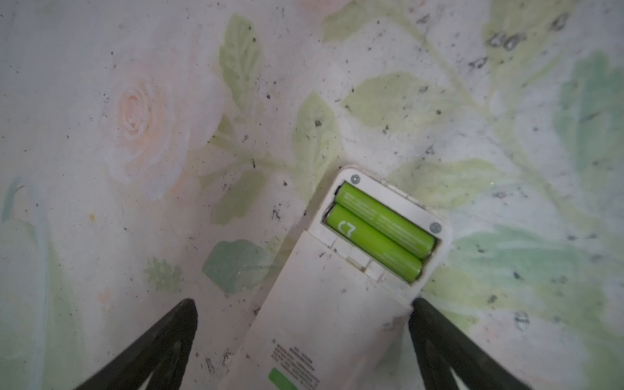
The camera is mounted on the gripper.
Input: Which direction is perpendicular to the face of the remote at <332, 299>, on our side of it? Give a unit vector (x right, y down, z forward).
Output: (-0.24, 0.01, -0.97)
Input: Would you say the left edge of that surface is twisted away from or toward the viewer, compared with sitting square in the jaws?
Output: Away from the viewer.
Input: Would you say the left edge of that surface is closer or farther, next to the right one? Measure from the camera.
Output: Farther.
